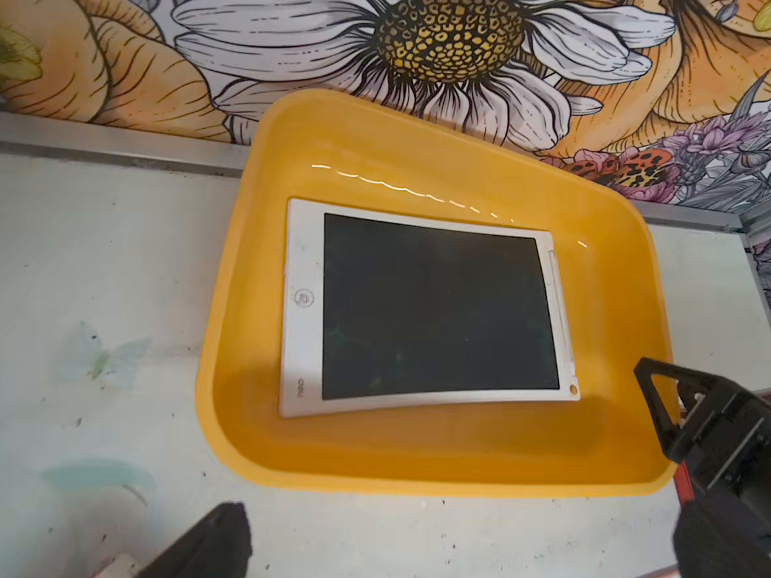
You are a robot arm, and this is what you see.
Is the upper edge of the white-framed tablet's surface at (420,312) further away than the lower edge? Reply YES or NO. YES
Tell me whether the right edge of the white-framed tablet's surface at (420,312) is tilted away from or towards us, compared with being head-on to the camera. Away
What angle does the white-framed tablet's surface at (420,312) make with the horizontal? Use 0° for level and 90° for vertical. 2 degrees
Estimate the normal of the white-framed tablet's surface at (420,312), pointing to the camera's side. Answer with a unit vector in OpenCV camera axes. (0.23, -0.34, -0.91)
